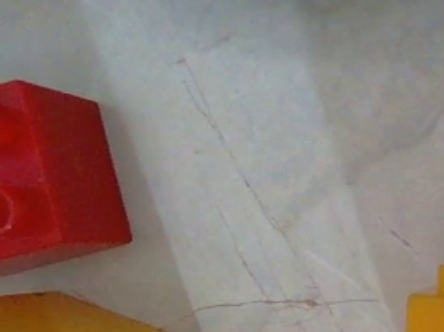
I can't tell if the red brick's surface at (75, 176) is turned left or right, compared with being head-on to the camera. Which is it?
Right
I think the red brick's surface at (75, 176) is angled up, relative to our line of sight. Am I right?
Yes
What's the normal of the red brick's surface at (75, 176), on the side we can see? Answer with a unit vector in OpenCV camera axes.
x=0.82, y=-0.28, z=-0.50
